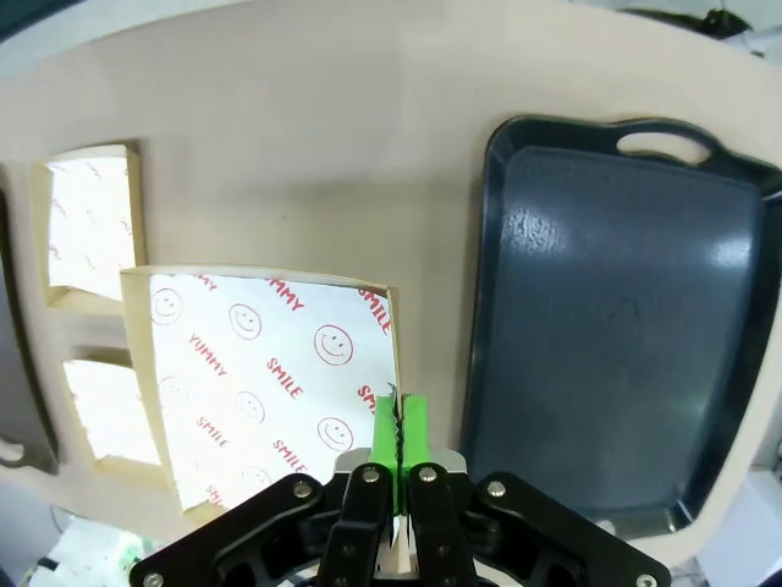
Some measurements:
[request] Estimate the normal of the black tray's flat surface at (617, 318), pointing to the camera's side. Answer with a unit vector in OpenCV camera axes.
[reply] [-0.07, 0.29, -0.95]
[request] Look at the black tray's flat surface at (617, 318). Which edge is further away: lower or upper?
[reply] Lower
